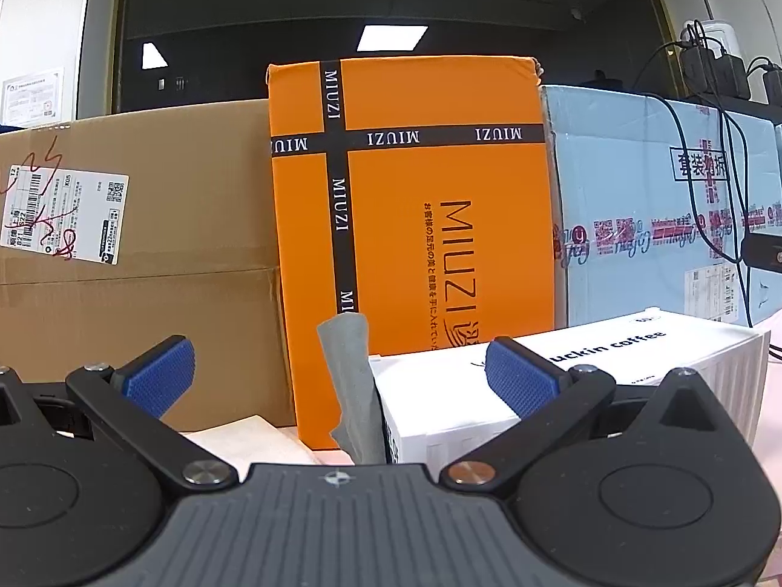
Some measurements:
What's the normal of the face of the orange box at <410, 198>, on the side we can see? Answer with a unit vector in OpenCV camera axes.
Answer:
x=0.11, y=0.17, z=-0.98
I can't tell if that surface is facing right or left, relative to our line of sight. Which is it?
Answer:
right
